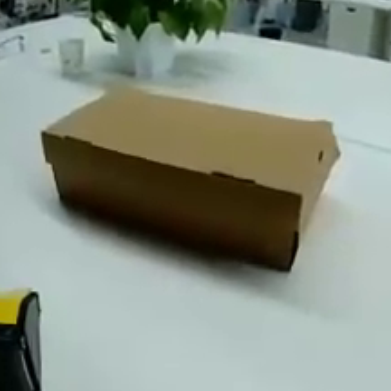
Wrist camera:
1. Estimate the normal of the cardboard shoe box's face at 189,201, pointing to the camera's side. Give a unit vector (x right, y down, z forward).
[-0.44, 0.56, -0.70]
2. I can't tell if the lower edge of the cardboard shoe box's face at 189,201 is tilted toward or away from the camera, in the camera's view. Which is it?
Away.
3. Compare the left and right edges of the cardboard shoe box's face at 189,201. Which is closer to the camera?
Right.
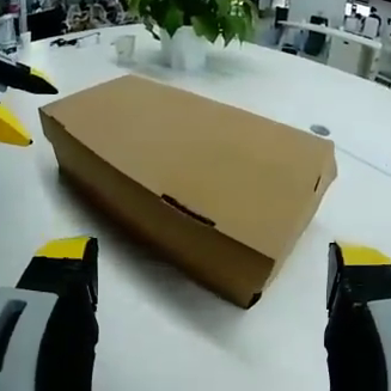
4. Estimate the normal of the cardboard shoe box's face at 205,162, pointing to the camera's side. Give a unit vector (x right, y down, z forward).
[0.03, -0.71, -0.70]
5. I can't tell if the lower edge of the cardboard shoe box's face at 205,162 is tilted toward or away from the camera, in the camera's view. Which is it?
Toward.
